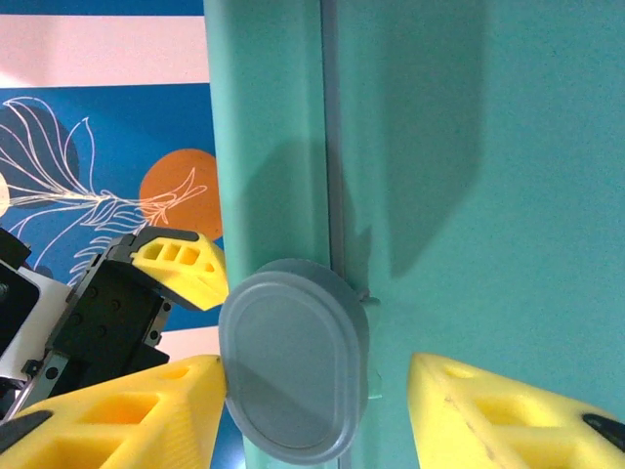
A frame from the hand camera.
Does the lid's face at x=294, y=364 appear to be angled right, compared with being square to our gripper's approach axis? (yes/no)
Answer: No
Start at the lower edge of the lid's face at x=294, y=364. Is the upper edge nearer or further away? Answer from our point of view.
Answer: Nearer
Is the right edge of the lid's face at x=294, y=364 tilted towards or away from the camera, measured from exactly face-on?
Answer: Towards
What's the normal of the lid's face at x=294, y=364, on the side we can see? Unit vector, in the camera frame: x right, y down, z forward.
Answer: x=-0.27, y=0.24, z=-0.93
